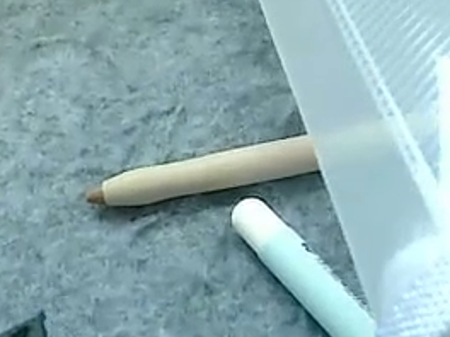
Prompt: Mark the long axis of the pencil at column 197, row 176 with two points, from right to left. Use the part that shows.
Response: column 315, row 152 and column 86, row 198

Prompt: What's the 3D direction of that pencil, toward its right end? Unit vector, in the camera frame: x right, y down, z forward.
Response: x=0.98, y=-0.19, z=0.03

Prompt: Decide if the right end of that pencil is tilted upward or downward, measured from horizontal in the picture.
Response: up

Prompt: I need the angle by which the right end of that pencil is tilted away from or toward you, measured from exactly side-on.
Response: 0°

